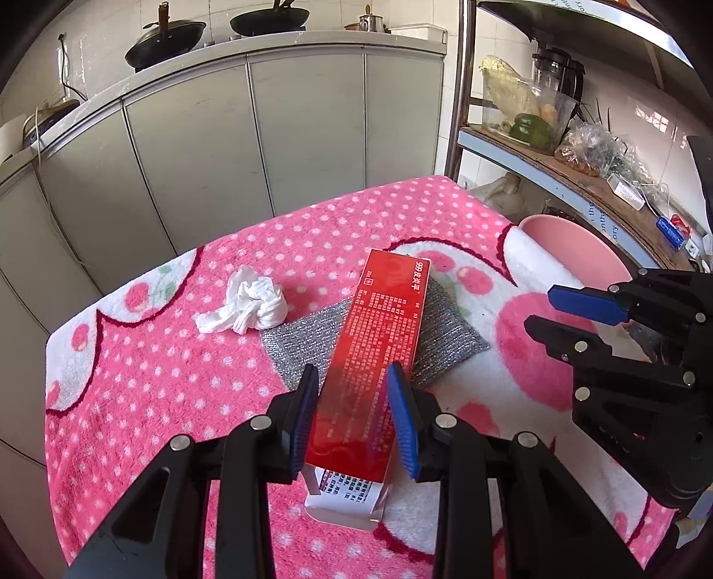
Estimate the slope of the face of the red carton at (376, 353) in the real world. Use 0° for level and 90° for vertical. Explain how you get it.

Normal (right, down, forward): (0.03, -0.60, -0.80)
Up: (0.00, -0.67, -0.74)
Result: 6 deg

